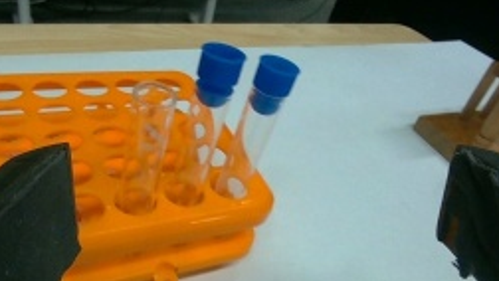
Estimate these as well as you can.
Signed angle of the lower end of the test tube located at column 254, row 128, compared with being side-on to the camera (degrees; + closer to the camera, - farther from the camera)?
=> -37
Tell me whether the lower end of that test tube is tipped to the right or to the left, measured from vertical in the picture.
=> left
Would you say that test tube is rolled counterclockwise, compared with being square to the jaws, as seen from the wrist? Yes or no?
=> no
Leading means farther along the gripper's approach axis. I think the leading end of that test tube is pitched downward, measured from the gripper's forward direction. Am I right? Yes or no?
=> yes
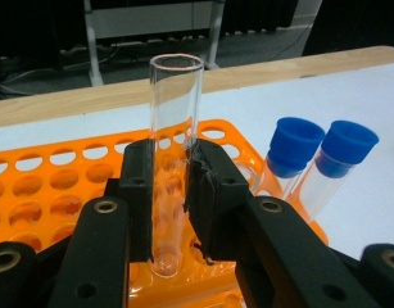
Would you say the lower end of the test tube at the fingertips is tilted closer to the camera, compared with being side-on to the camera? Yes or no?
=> no
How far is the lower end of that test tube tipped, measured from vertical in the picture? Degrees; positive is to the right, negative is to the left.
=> -4
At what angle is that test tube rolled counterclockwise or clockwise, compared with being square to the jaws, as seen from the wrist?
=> CW by 1°
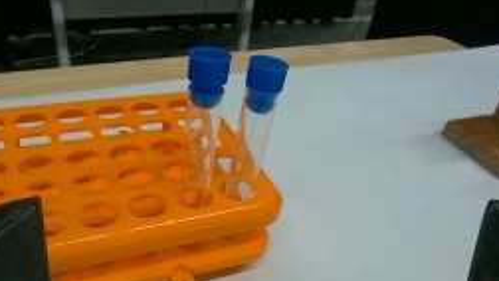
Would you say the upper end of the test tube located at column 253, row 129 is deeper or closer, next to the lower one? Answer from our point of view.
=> closer
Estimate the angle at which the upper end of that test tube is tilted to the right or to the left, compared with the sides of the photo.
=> right by 13°
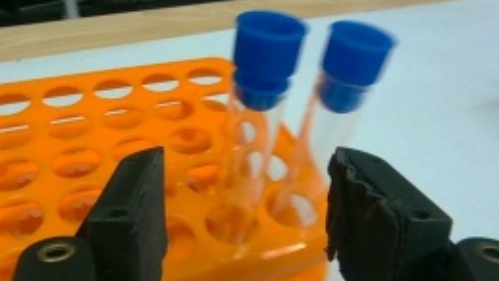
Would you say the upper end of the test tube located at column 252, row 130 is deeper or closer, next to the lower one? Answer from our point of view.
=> closer
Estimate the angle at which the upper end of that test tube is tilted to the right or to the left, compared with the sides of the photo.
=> right by 7°
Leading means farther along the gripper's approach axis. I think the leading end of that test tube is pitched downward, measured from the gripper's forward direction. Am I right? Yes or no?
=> yes
